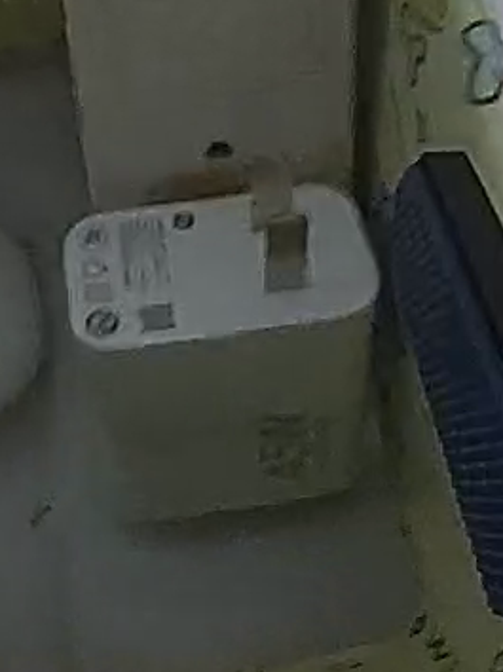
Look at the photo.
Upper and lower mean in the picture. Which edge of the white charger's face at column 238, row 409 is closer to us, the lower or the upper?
Upper.

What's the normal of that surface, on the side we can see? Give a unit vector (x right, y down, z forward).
[0.17, 0.74, -0.65]

